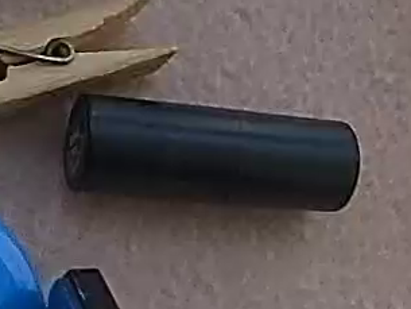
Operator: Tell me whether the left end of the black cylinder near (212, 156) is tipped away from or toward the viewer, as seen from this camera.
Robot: toward the viewer
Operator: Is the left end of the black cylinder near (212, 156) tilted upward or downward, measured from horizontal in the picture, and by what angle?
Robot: upward by 8 degrees
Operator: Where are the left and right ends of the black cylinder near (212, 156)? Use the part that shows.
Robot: (65, 136) and (358, 176)
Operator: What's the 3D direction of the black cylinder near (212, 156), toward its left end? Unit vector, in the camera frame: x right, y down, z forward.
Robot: x=-0.91, y=-0.13, z=-0.39
